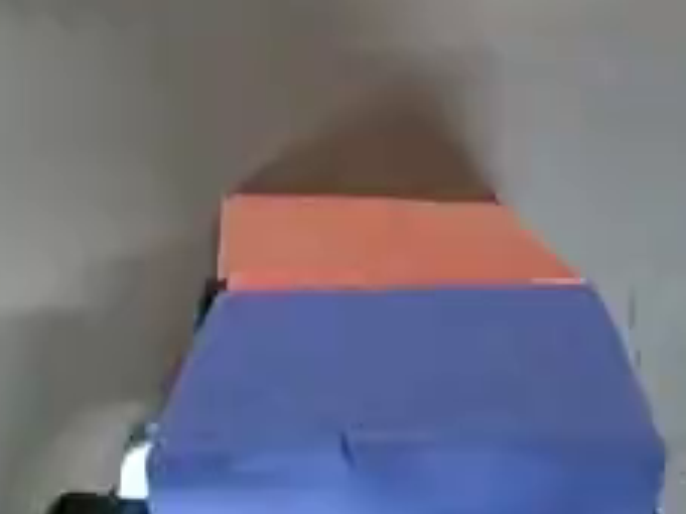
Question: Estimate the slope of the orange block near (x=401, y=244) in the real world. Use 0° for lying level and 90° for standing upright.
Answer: 5 degrees

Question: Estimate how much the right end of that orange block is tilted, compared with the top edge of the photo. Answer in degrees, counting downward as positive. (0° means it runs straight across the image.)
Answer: 3

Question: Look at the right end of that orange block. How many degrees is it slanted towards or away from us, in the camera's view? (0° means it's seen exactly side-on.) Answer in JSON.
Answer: {"direction": "away", "degrees": 12}

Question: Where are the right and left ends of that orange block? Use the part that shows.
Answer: (x=579, y=253) and (x=220, y=234)

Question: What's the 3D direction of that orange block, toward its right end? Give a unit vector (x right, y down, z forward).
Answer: (0.99, 0.05, 0.15)

